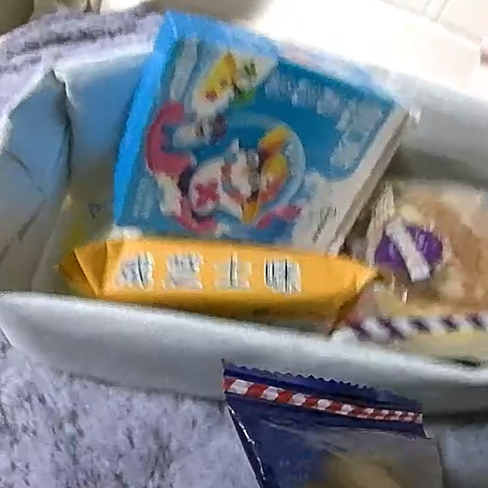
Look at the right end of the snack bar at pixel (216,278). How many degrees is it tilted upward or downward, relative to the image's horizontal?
7° downward
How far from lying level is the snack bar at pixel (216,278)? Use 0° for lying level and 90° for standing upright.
2°
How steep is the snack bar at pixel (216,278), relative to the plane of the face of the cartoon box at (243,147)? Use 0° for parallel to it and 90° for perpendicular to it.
19°
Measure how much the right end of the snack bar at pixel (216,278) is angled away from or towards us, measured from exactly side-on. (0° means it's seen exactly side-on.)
1° away from us
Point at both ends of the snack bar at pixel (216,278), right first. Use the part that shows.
(373,302) and (59,264)
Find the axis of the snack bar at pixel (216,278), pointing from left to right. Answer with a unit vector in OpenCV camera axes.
x=0.98, y=0.16, z=0.06
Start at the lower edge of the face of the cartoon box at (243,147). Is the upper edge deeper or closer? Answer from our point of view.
closer
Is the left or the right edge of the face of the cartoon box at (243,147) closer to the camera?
the left edge
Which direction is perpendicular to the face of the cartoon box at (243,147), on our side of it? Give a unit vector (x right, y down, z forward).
x=0.28, y=0.56, z=-0.78
